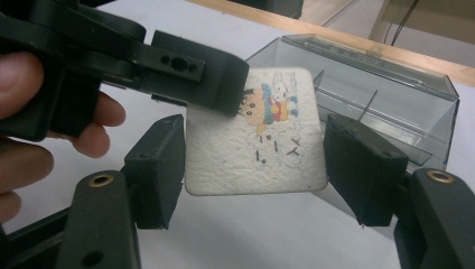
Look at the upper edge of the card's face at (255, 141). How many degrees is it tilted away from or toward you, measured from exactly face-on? Away by 14 deg.
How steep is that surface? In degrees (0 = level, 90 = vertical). 27 deg.
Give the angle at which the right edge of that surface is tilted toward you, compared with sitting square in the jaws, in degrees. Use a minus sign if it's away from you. 0
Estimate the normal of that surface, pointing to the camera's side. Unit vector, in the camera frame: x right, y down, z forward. (0.01, -0.27, -0.96)
